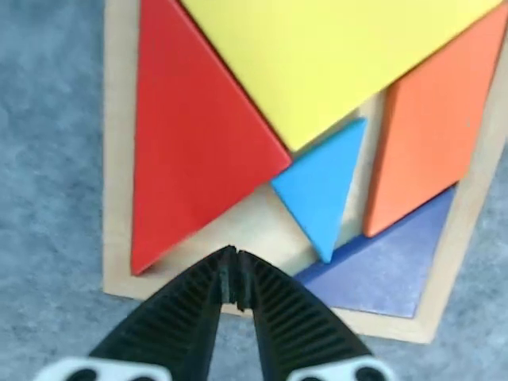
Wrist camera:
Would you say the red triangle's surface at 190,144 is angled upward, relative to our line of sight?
No.

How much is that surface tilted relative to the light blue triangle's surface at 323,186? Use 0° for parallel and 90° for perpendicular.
2°.

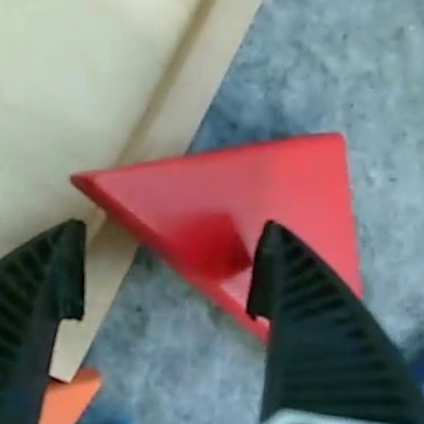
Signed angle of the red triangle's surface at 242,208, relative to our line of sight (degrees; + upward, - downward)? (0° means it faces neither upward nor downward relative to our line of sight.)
-3

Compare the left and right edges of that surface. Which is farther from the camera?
The right edge.

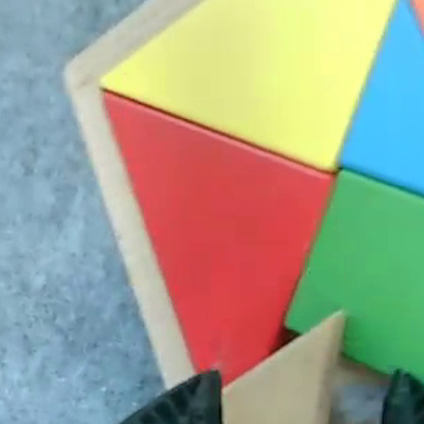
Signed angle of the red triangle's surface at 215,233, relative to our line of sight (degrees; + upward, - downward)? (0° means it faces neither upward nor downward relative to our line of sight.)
1

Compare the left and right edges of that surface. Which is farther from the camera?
The left edge.

